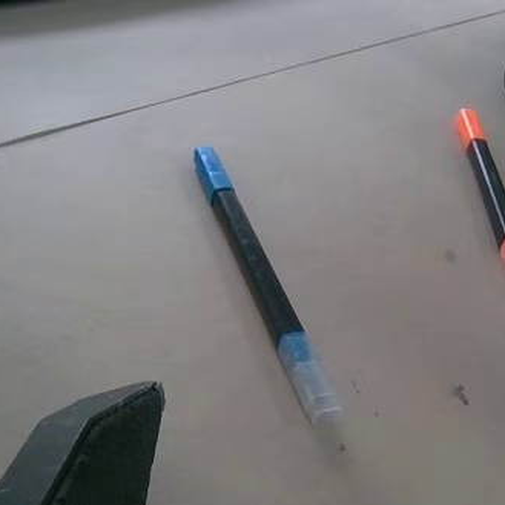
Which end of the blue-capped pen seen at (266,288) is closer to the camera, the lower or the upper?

lower

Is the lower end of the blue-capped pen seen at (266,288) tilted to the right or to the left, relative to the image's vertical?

right

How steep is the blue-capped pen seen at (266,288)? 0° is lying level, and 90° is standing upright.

2 degrees

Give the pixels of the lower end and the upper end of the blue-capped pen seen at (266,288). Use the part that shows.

(328,421) and (200,147)

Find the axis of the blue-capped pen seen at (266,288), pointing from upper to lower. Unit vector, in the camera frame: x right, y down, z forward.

[0.31, 0.66, -0.68]

